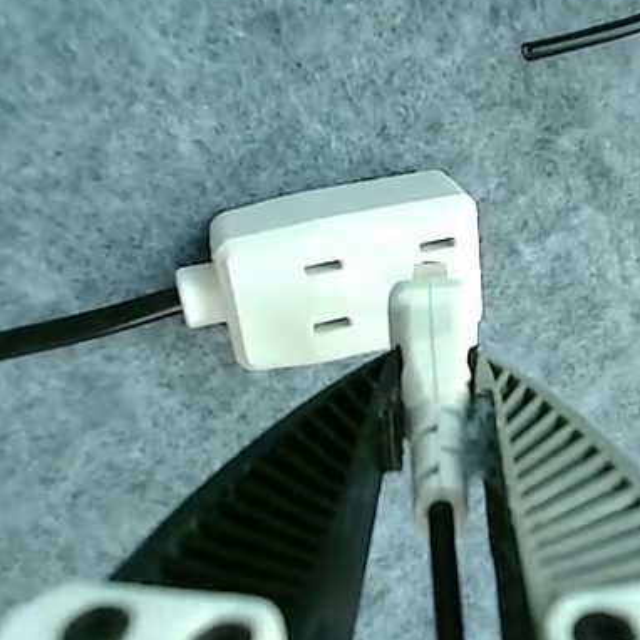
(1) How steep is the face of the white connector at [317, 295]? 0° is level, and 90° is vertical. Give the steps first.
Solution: Normal (right, down, forward): x=0.26, y=0.41, z=-0.87
Up: x=0.27, y=0.43, z=-0.86
Result: 2°
